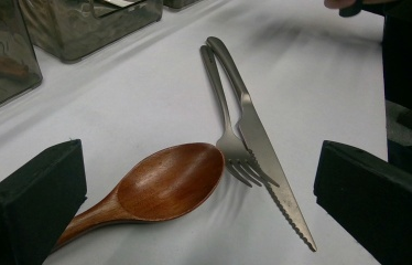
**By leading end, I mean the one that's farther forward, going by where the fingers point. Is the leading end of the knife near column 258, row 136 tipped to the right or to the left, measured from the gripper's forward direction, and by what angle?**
8° left

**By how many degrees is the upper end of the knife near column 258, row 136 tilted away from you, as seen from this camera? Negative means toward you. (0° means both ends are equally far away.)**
42

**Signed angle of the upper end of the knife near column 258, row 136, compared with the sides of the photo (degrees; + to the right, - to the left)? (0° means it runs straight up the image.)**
-23

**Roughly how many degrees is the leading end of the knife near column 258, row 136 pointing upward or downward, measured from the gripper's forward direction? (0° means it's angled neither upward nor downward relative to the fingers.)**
33° up

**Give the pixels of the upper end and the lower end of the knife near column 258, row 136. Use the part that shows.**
column 215, row 33 and column 307, row 253

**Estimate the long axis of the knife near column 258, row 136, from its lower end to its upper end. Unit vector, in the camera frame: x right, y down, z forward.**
x=-0.18, y=-0.77, z=0.62

